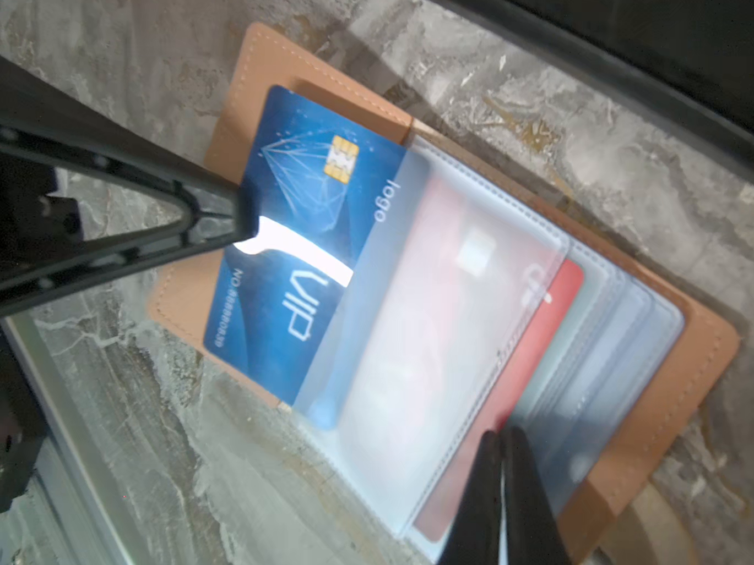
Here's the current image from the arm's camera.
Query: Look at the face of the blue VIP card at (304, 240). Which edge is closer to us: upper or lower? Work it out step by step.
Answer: Normal (right, down, forward): [-0.52, 0.21, -0.82]
Result: Upper
